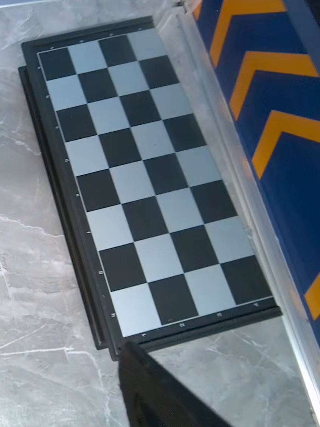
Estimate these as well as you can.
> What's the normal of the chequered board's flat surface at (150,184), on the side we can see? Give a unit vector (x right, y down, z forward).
x=0.52, y=-0.23, z=-0.82
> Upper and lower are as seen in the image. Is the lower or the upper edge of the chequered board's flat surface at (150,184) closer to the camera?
lower
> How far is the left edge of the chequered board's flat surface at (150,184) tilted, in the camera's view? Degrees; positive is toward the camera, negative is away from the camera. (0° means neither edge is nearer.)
31
